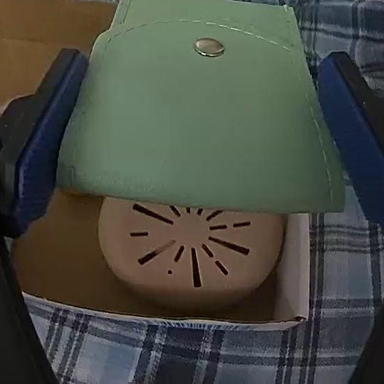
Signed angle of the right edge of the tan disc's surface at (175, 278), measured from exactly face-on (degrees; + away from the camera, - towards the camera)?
-3
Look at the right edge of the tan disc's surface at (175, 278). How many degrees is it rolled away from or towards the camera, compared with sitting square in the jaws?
0°.
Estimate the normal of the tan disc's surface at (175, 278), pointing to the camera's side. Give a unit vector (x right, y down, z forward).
x=-0.01, y=-0.12, z=-0.99
